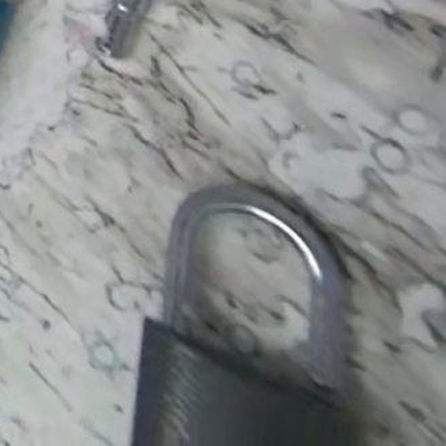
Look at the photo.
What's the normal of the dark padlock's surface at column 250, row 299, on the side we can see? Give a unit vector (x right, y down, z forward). (-0.18, -0.03, -0.98)
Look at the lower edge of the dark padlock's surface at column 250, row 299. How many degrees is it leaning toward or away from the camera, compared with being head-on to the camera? 0°
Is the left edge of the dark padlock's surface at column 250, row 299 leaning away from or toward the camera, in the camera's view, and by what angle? 10° away
